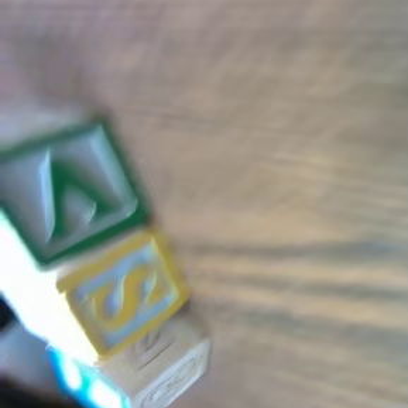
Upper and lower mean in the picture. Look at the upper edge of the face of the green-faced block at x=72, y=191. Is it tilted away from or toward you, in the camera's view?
toward
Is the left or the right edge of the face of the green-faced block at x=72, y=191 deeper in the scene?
right
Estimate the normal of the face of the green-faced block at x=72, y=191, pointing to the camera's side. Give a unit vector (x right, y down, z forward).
(0.61, 0.16, -0.77)
